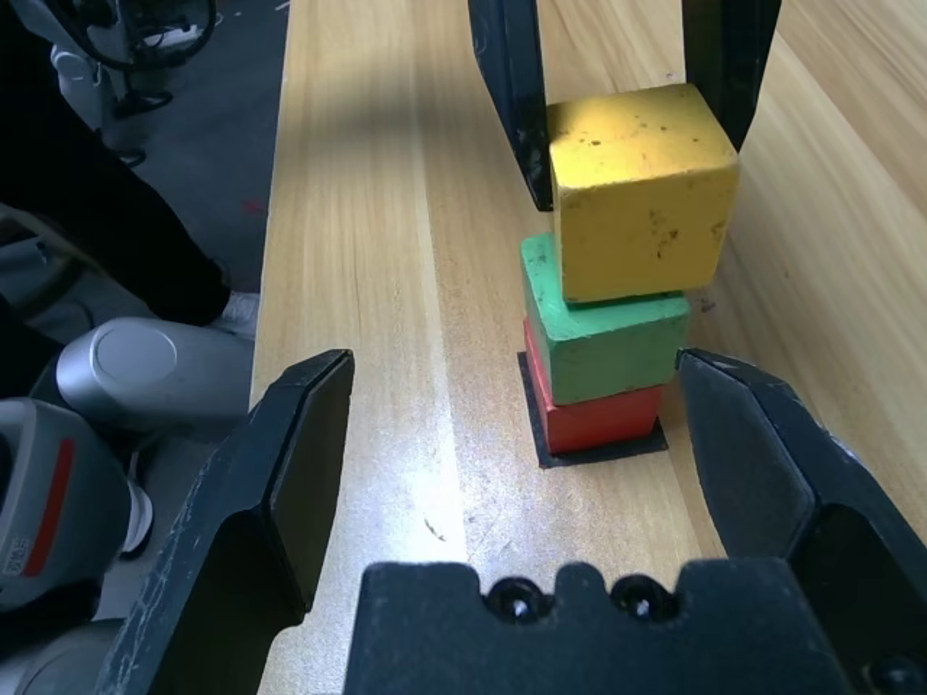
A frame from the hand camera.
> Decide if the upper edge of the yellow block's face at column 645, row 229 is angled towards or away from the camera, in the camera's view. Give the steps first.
Normal (right, down, forward): (0.00, 0.78, -0.62)
Result: towards the camera
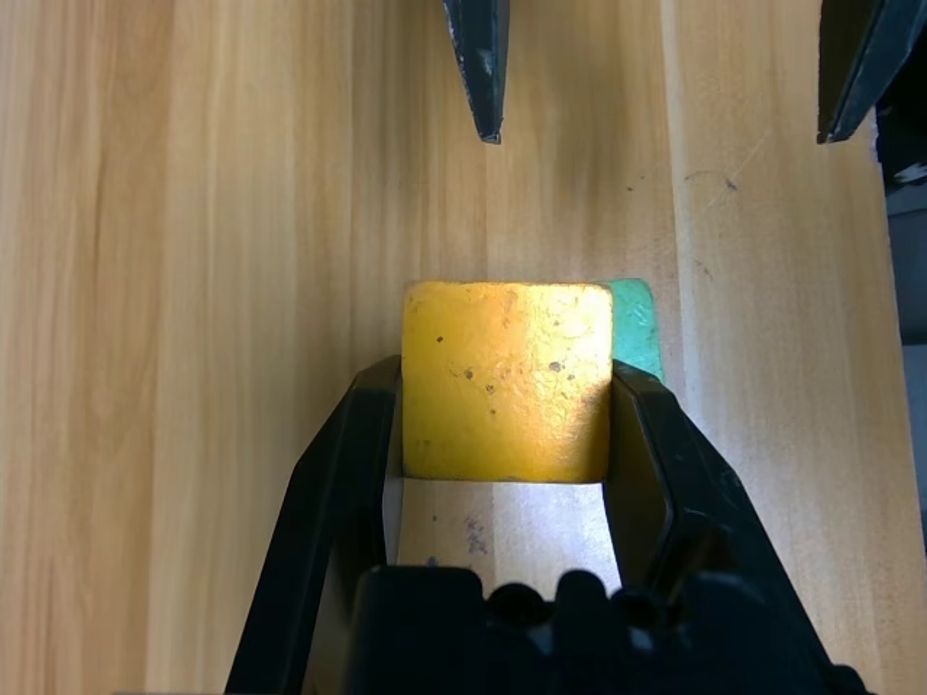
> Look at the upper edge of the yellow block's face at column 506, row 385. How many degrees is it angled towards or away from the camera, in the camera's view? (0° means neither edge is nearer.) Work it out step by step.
Normal (right, down, forward): (-0.04, 0.01, -1.00)
Result: towards the camera by 5°
